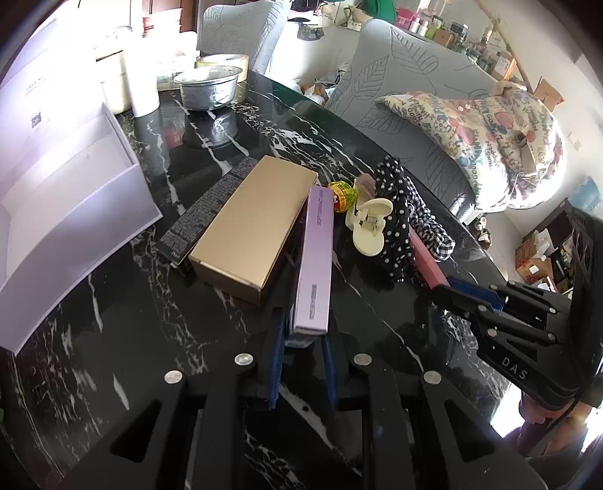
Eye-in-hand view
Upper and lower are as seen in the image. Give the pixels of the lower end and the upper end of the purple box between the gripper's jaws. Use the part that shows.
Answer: (306, 348) and (323, 186)
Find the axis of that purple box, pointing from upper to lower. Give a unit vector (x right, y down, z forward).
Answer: [-0.12, 0.84, -0.53]
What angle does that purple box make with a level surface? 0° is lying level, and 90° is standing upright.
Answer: 2°
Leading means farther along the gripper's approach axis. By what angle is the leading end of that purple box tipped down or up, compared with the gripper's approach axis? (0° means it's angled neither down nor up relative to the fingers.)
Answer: up by 45°
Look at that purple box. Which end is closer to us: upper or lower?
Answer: the lower end
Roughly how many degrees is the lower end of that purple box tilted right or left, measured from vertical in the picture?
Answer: left by 6°
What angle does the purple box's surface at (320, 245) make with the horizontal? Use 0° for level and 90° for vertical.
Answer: 2°
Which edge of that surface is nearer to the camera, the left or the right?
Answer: the left edge
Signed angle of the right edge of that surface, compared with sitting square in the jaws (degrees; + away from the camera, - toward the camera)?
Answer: 7
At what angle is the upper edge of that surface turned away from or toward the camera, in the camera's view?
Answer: away from the camera by 33°
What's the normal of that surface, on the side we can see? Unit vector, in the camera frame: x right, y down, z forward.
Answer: [0.14, -0.54, -0.83]
